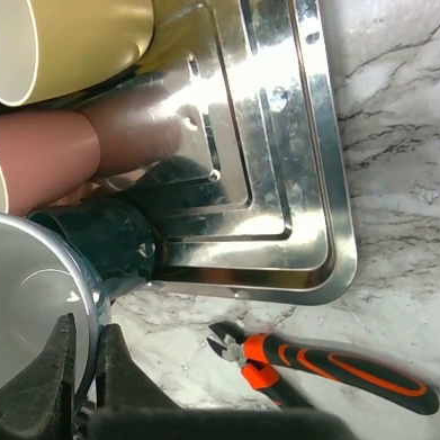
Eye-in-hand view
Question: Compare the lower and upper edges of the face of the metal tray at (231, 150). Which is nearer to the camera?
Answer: upper

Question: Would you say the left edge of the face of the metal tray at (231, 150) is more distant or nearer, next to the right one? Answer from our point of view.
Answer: more distant

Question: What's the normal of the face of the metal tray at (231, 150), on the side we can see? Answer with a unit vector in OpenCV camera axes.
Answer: [-0.58, 0.31, -0.75]

